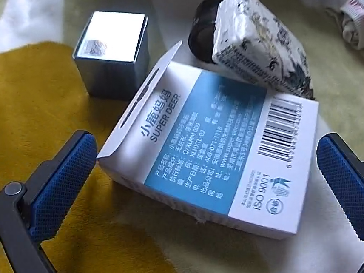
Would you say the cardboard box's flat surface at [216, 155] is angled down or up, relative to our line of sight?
Up
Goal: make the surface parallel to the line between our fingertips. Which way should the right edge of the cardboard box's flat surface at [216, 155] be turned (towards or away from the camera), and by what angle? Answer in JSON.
{"turn": "towards", "degrees": 2}
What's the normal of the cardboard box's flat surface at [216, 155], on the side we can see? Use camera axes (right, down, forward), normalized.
x=-0.04, y=-0.42, z=-0.91
